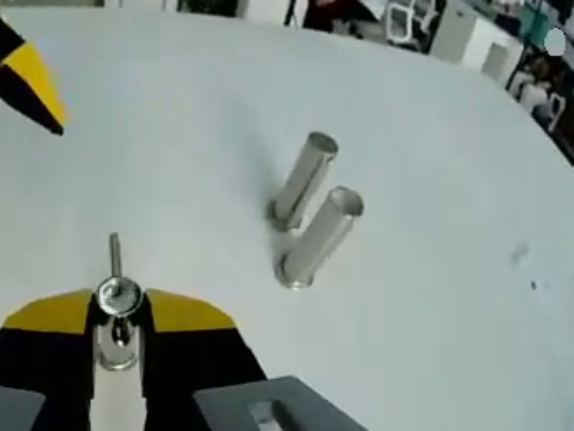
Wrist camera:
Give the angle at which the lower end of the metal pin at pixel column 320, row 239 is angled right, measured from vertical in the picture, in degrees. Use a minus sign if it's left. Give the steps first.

Ends: lower column 283, row 284; upper column 354, row 191
Result: -38

